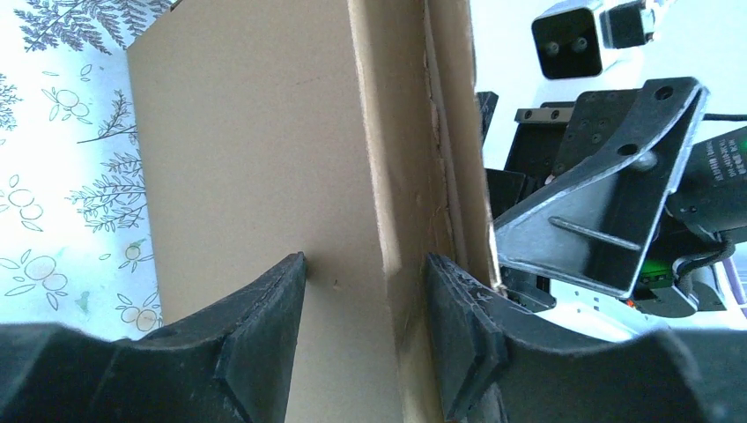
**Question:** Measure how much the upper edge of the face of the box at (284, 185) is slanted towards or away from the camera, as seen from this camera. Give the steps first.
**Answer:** Normal (right, down, forward): (-0.64, 0.11, -0.76)
Result: 6° towards

